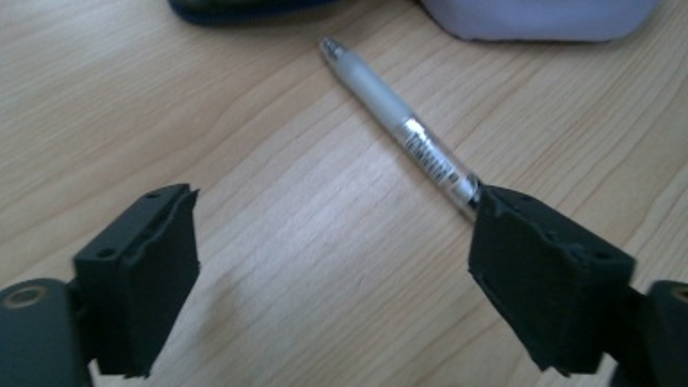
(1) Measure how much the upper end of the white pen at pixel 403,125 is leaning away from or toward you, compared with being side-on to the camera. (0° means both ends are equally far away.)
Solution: 23 degrees away from me
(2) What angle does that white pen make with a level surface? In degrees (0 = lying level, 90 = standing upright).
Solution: 1 degree
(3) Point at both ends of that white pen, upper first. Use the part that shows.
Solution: 323,40 and 483,210
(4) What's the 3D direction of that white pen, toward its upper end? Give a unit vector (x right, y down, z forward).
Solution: [-0.59, -0.74, 0.33]
